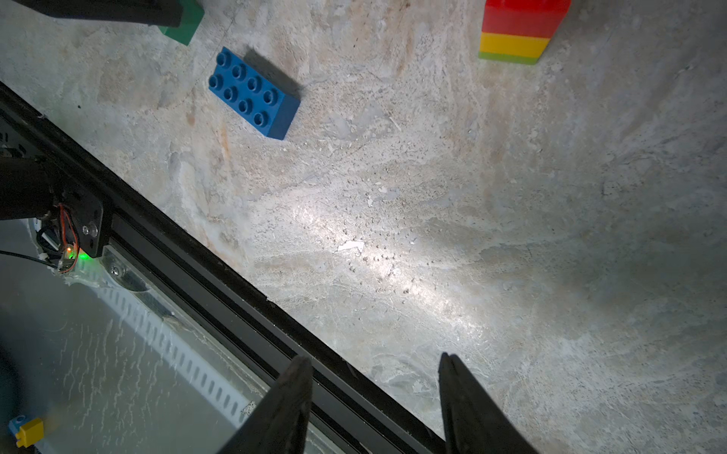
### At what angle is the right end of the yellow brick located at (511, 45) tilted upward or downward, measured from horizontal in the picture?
6 deg down

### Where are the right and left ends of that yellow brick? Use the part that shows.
(546, 49) and (479, 42)

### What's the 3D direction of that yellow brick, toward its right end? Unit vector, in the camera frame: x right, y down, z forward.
x=0.90, y=0.29, z=-0.31

